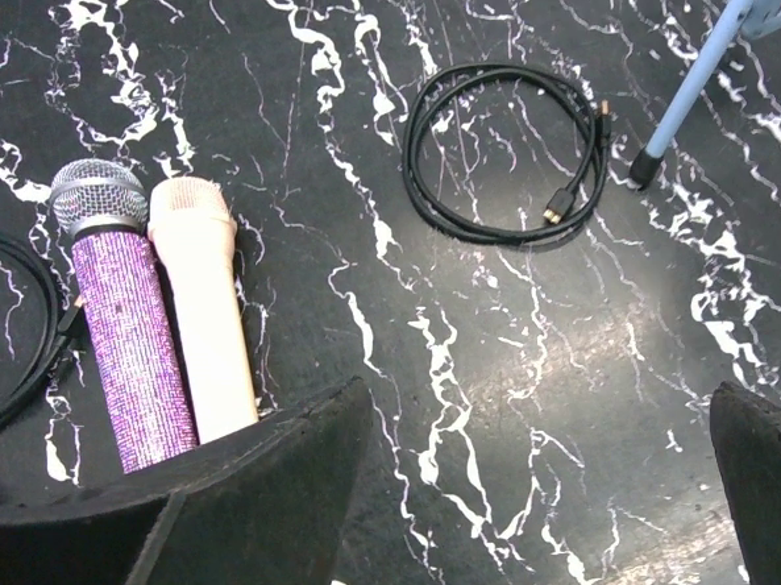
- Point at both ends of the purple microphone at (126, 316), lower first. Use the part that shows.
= (163, 463) and (87, 159)
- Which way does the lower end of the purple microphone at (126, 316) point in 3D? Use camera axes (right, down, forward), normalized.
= x=0.30, y=0.91, z=-0.30
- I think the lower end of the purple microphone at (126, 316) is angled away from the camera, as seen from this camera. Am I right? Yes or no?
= No
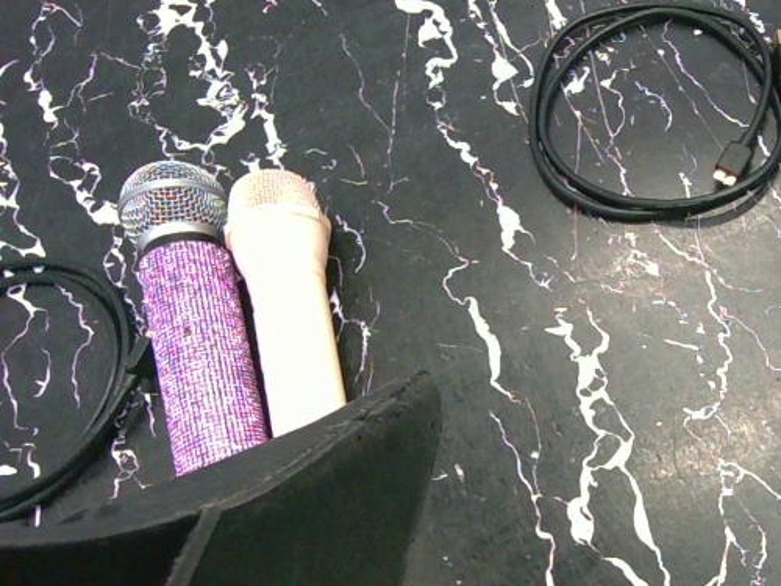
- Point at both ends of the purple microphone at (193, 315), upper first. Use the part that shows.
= (157, 161) and (229, 462)
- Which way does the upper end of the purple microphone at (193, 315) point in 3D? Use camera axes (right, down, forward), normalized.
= x=-0.28, y=-0.85, z=0.45
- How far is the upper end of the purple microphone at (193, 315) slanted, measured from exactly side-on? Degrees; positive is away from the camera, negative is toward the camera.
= 30
